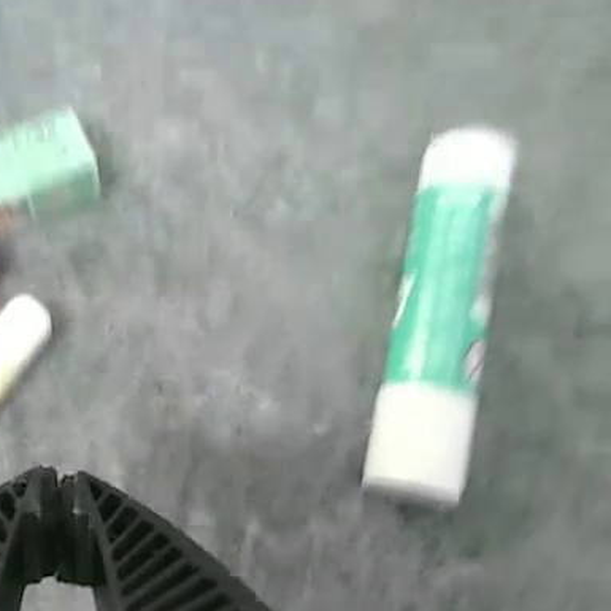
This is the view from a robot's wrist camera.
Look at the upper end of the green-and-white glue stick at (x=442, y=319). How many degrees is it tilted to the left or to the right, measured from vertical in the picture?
8 degrees to the right
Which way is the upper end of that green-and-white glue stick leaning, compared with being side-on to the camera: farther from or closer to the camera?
Farther from the camera
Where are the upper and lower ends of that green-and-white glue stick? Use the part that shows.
(x=471, y=126) and (x=415, y=501)
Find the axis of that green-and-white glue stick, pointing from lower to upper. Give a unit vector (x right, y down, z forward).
x=0.16, y=-0.93, z=0.32
